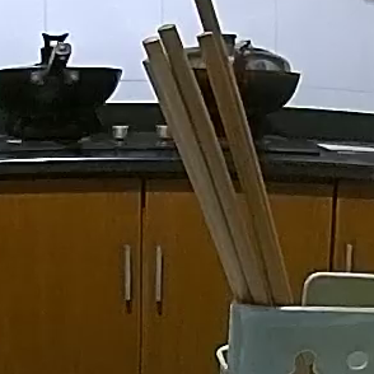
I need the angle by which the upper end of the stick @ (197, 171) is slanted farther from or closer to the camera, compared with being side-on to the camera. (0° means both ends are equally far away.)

22 degrees closer to the camera

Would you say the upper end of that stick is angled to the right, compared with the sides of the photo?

nope

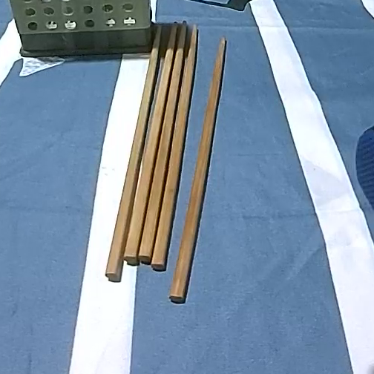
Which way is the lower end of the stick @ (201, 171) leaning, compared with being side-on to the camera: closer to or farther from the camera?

closer to the camera

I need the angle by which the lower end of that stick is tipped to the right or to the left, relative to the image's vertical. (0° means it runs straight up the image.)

10 degrees to the left

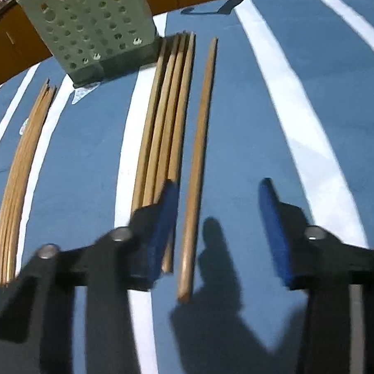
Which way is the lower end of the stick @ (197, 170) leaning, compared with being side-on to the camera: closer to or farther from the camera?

closer to the camera

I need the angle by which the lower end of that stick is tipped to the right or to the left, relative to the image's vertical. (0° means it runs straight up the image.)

7 degrees to the left

